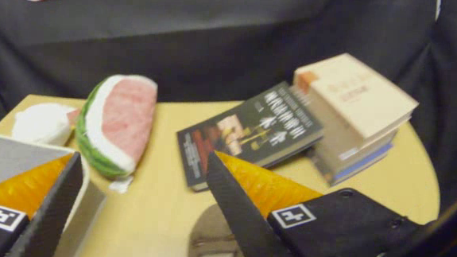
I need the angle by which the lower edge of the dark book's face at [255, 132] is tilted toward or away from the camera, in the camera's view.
33° toward
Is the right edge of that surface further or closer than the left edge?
closer
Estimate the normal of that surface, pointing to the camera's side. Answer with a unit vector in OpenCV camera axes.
x=-0.31, y=-0.55, z=-0.78
